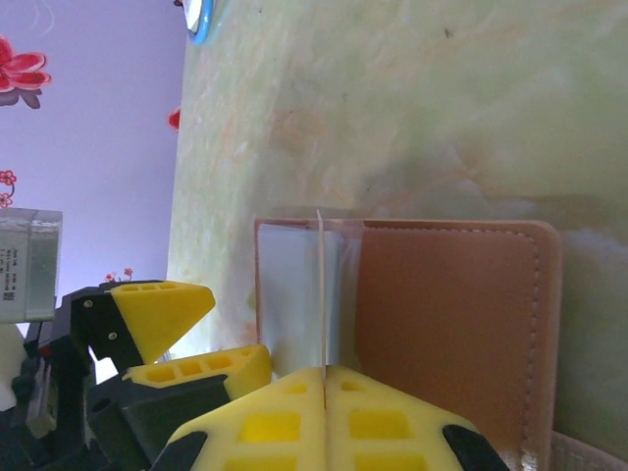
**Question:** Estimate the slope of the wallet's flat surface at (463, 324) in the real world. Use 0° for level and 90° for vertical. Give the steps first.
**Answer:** Normal (right, down, forward): [-0.86, 0.00, -0.51]
Up: [-0.88, -0.05, -0.48]
Result: 3 degrees.

